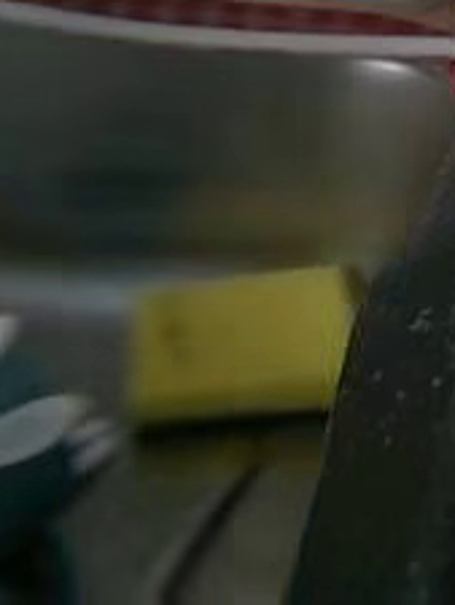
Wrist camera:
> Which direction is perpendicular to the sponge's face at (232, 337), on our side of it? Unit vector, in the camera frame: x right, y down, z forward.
x=-0.05, y=-0.64, z=-0.77
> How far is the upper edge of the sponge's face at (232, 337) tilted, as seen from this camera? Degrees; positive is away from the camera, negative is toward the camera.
38
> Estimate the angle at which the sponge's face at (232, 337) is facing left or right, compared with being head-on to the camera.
4 degrees left
